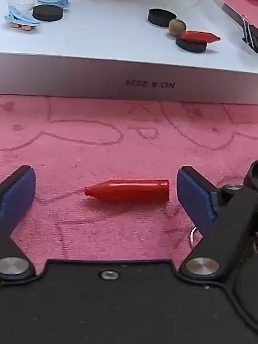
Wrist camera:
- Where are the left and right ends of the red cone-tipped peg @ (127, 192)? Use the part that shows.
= (83, 190) and (170, 191)
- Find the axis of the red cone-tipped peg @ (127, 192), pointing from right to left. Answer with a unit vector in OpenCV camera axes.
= x=-0.98, y=-0.02, z=-0.21
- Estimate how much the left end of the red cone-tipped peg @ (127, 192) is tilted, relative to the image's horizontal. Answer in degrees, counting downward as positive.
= -1
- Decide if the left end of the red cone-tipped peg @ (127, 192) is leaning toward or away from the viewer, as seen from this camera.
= toward
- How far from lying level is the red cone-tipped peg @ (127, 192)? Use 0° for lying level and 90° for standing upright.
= 1°
